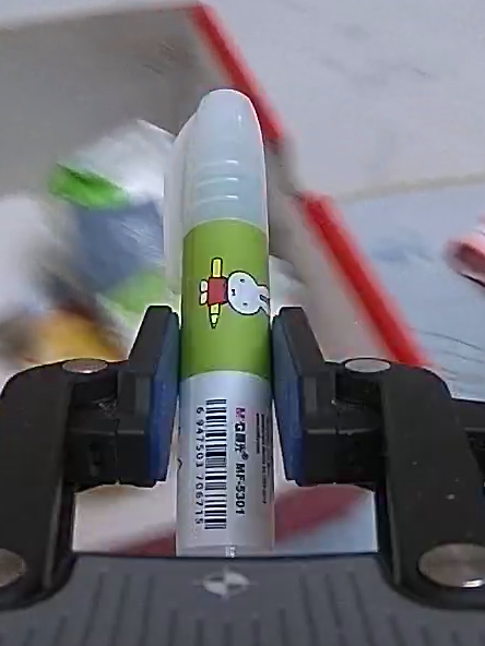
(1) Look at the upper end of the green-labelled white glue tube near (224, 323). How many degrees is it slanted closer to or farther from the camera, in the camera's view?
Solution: Farther from the camera by 35 degrees
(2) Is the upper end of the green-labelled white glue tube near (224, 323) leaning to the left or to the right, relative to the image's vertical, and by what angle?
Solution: To the right by 1 degree
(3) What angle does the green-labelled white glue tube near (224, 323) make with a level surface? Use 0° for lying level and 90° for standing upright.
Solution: 1 degree
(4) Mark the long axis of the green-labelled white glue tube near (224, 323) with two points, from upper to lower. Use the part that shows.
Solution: (229, 89) and (220, 556)
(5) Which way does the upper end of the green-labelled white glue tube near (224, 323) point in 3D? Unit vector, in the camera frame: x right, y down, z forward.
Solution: (0.00, -0.85, 0.53)
